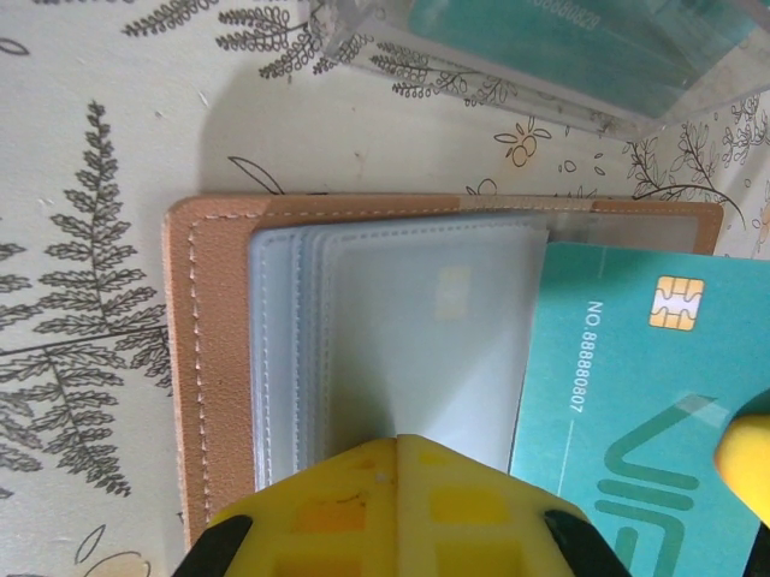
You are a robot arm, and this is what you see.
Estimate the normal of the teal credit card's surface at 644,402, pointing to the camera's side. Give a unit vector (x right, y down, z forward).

(-0.39, 0.21, -0.90)

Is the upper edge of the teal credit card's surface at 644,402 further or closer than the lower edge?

Closer.

